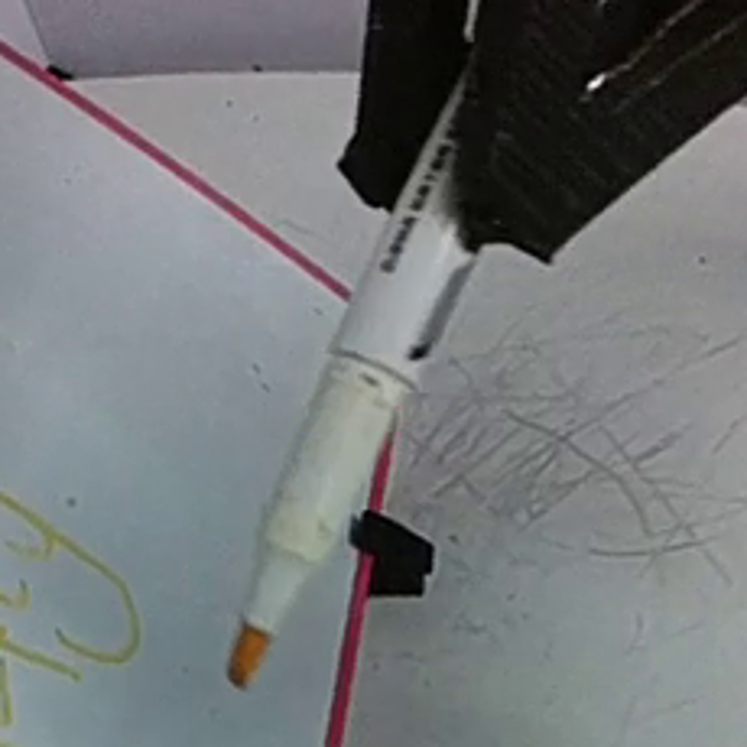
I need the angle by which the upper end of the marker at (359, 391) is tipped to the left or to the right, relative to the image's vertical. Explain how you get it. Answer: Ends: upper (484, 97); lower (242, 688)
Result: Right by 22 deg
